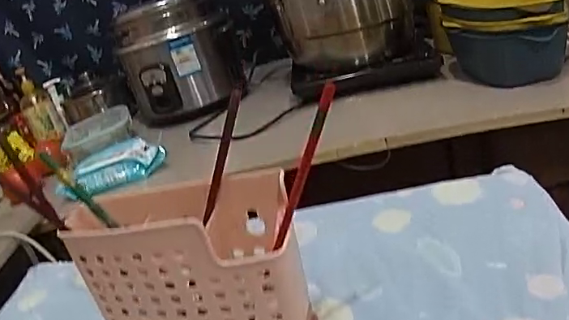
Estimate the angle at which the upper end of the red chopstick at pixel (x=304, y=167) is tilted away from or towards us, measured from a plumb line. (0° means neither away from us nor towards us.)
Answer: 12° away.
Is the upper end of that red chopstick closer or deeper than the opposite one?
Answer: Closer.
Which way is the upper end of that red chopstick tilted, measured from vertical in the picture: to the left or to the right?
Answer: Right.
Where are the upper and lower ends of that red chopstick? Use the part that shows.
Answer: (x=332, y=81) and (x=275, y=252)
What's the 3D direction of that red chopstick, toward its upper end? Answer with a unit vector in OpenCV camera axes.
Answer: (0.31, -0.94, -0.16)
